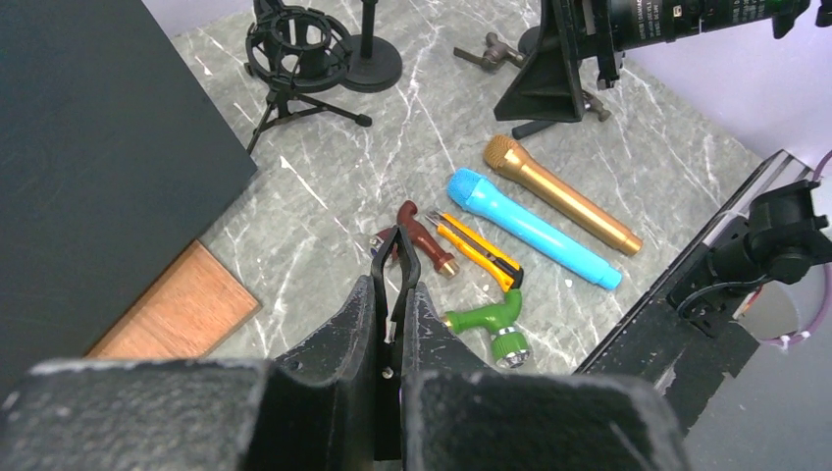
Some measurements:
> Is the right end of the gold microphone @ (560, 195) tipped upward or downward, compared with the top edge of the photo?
down
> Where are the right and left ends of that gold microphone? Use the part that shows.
(637, 251) and (489, 142)
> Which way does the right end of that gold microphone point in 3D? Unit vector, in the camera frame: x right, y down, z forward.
(0.79, 0.61, -0.09)
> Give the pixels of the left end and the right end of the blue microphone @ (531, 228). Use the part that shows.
(451, 178) and (618, 284)
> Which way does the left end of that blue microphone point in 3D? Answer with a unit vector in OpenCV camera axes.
(-0.84, -0.54, 0.03)
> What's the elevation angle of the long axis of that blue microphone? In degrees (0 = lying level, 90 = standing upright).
6 degrees
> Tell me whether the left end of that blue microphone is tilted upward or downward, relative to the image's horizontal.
up
